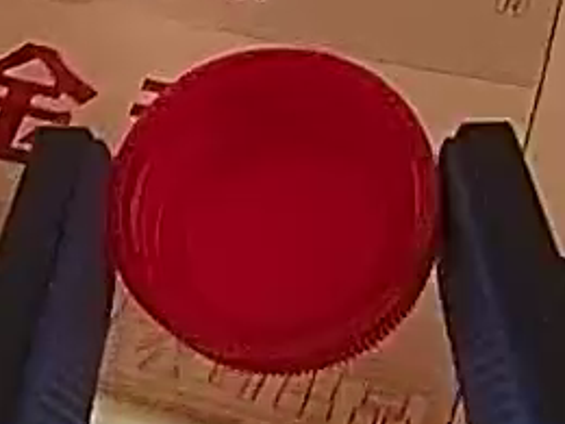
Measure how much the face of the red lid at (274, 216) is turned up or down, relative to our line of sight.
17 degrees up.
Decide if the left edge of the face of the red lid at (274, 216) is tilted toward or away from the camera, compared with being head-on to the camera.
Away.
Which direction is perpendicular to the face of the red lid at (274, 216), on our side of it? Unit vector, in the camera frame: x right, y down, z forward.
x=-0.15, y=-0.29, z=-0.95
